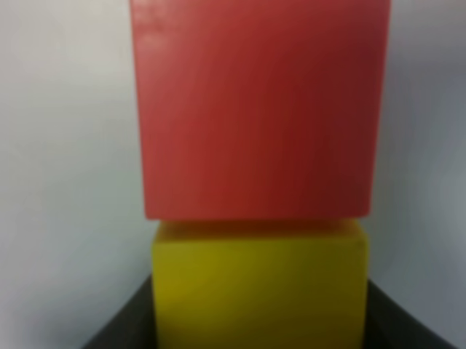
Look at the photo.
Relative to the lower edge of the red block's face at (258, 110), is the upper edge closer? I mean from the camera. Yes.
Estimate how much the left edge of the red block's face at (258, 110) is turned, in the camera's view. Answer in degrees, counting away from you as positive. -5
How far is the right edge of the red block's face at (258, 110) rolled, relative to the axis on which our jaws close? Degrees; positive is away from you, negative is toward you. 0
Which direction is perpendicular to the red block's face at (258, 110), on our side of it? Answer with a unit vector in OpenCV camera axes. x=0.03, y=0.28, z=-0.96
